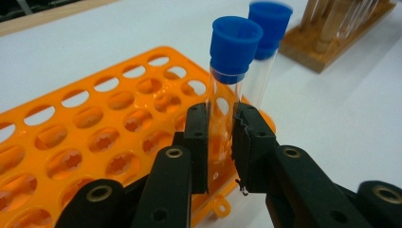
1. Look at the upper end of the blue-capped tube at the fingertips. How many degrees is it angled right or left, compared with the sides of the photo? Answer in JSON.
{"direction": "right", "degrees": 8}
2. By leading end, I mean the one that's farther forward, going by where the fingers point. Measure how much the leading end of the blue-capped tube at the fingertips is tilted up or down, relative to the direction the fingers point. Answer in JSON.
{"direction": "down", "degrees": 60}
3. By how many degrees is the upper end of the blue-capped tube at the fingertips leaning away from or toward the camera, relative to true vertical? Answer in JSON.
{"direction": "away", "degrees": 3}
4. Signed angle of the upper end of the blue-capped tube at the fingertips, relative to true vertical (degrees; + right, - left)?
0
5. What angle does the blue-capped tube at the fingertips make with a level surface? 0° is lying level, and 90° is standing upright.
87°
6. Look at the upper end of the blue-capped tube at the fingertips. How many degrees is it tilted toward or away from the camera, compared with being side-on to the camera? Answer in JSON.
{"direction": "toward", "degrees": 47}
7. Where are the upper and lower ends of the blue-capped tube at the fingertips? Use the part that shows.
237,16 and 215,163
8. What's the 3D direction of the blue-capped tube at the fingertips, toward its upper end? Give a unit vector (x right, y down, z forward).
[0.02, -0.68, -0.74]
